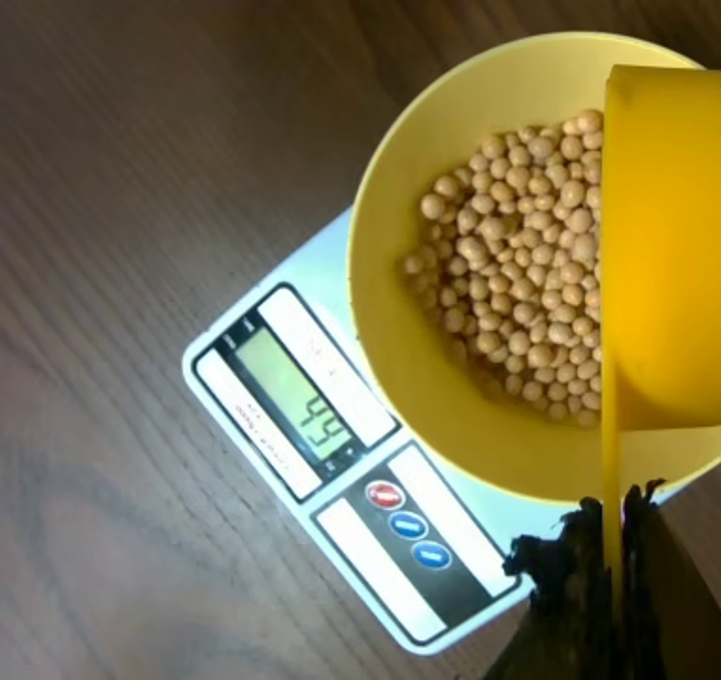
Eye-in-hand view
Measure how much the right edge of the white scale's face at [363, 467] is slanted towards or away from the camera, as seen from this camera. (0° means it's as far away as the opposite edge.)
towards the camera by 28 degrees
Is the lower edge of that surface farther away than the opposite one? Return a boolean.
true
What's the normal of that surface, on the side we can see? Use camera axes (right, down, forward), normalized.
(-0.46, 0.18, -0.87)
